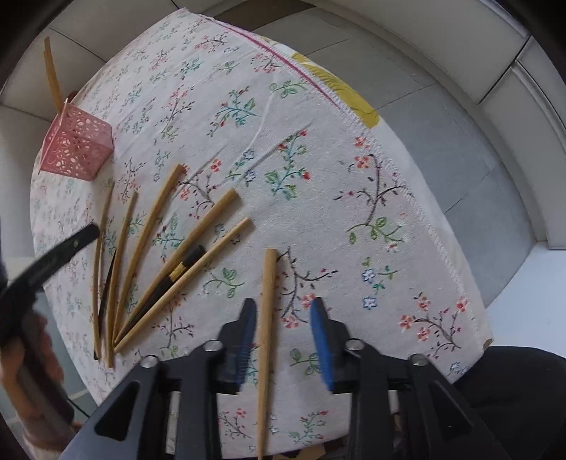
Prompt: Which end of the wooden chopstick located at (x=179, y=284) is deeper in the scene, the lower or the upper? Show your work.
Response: Ends: lower (x=116, y=353); upper (x=249, y=218)
Axis, upper to lower (right, down, forward): (-0.76, 0.64, 0.09)
Result: The lower end

